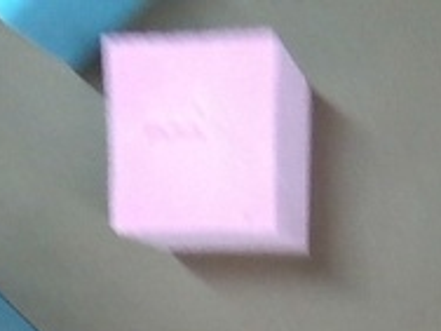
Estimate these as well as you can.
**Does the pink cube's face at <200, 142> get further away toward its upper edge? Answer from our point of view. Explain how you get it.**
Normal (right, down, forward): (-0.29, -0.18, -0.94)
Result: Yes

